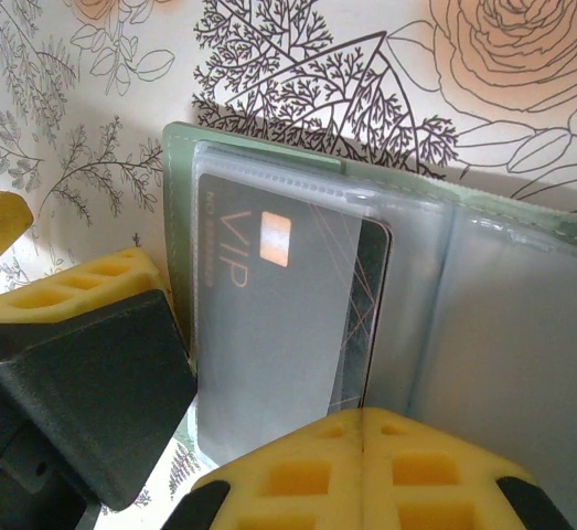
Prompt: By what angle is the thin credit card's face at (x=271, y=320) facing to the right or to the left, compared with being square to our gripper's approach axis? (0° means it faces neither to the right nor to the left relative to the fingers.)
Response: 33 deg left.

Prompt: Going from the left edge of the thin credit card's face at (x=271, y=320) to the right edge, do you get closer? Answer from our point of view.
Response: Yes.

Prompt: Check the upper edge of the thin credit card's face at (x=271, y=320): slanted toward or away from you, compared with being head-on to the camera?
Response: Toward.

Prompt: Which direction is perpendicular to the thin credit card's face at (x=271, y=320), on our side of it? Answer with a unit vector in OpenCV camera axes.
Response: (-0.65, 0.22, -0.72)

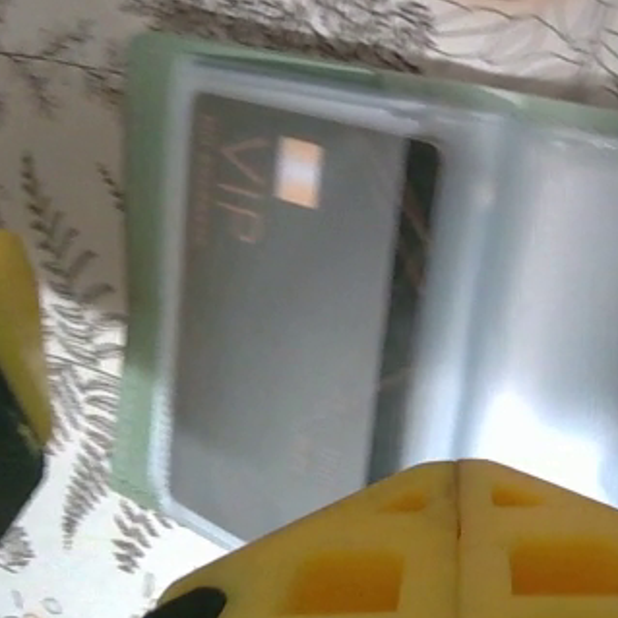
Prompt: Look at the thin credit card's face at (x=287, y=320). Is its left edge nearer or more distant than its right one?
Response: More distant.

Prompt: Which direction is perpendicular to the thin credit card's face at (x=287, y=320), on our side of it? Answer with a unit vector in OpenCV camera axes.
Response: (-0.64, 0.20, -0.74)

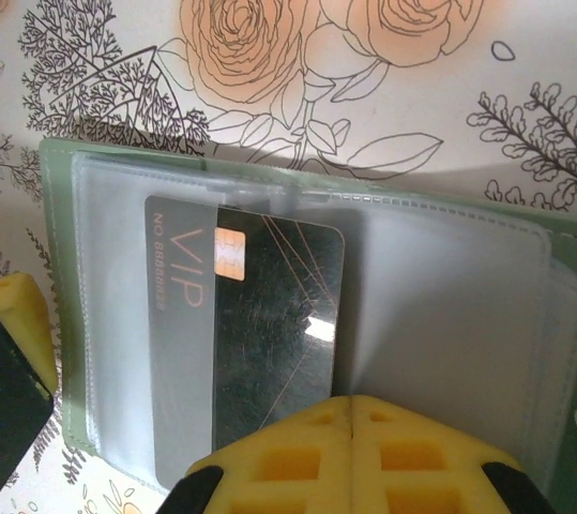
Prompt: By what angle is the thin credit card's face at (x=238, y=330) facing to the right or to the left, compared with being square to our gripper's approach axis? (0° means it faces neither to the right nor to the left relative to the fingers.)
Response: 27 deg left.

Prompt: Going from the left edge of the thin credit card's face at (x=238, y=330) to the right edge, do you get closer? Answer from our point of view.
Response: Yes.

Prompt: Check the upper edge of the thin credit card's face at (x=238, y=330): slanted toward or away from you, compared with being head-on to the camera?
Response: Toward.

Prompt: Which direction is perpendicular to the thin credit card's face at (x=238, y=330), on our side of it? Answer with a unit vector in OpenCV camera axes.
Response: (-0.55, 0.19, -0.81)

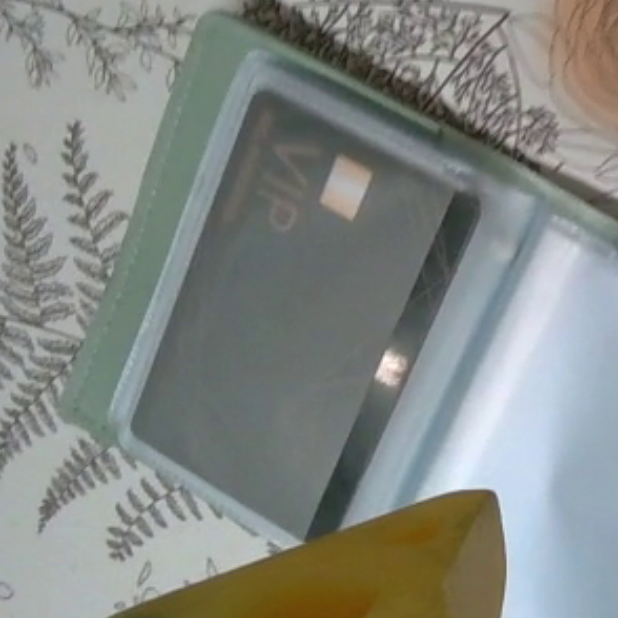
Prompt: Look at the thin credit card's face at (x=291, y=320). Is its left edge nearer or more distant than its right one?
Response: More distant.

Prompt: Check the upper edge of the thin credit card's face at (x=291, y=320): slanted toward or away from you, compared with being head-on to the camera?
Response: Toward.

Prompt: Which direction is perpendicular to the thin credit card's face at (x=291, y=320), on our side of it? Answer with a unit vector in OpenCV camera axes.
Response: (-0.56, 0.20, -0.80)

